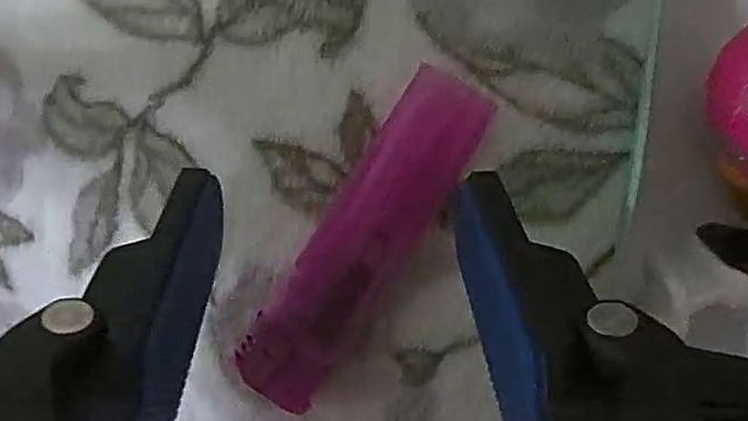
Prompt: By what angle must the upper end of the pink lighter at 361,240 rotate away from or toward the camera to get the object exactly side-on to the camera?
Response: turn it 6° away from the camera

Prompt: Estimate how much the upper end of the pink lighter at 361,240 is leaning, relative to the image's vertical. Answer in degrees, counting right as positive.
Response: 32

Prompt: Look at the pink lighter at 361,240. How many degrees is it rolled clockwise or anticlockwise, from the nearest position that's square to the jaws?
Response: 34° clockwise

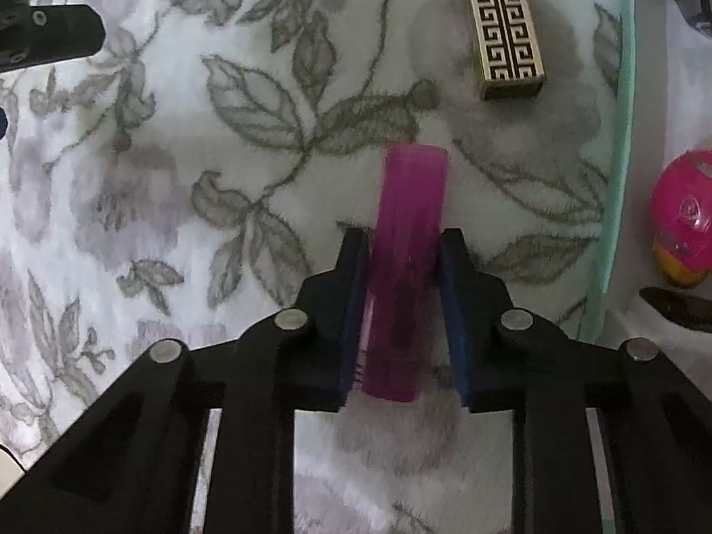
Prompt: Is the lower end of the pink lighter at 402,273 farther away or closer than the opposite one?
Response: farther away

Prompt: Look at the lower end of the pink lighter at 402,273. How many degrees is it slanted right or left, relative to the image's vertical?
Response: 6° left

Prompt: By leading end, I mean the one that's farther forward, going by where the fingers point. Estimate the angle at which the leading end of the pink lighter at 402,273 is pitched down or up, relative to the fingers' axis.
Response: 67° up

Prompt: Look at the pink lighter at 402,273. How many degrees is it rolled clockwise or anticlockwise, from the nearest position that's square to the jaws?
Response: 6° clockwise

